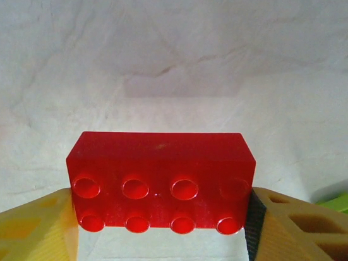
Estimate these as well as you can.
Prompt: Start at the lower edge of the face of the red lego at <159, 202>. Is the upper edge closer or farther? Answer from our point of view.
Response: Closer

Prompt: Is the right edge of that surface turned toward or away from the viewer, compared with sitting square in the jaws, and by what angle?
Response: Toward by 1 deg

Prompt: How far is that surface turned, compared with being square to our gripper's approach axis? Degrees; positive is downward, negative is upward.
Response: -8

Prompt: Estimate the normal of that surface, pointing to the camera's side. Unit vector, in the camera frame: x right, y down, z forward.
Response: x=0.03, y=0.38, z=-0.92

